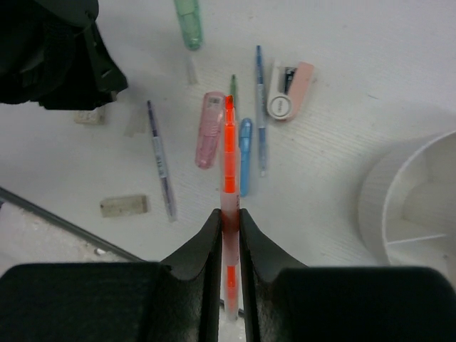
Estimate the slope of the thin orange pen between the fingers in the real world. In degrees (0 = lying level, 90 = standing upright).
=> 19°
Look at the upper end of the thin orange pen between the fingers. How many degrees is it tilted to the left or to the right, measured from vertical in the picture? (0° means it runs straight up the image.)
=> 0°
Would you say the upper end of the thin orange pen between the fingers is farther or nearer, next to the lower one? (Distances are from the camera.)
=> nearer
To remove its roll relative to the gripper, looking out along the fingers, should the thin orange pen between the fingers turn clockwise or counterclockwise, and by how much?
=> 0°
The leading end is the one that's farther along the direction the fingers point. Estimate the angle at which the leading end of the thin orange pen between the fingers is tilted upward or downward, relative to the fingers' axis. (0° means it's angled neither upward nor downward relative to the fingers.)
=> 59° up
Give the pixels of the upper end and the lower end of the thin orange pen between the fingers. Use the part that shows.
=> 230,95 and 231,319
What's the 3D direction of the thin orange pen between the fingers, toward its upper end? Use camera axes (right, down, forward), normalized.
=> (-0.01, -0.95, -0.32)
